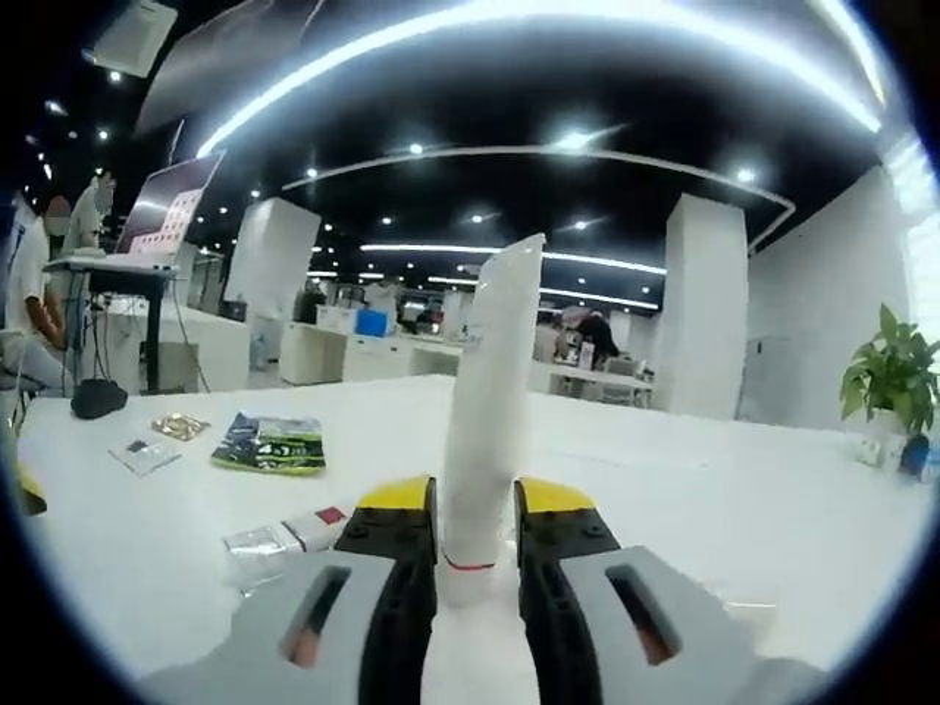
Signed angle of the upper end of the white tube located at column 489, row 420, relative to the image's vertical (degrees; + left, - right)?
-9
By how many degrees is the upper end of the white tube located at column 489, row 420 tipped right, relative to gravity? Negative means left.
0
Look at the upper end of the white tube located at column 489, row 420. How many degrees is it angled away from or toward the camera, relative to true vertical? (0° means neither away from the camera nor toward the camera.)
away by 2 degrees
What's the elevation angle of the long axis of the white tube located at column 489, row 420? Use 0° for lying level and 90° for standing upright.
88 degrees
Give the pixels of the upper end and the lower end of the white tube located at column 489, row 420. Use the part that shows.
column 517, row 230 and column 454, row 604
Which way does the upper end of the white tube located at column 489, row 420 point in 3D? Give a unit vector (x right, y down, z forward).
x=0.15, y=-0.99, z=-0.01
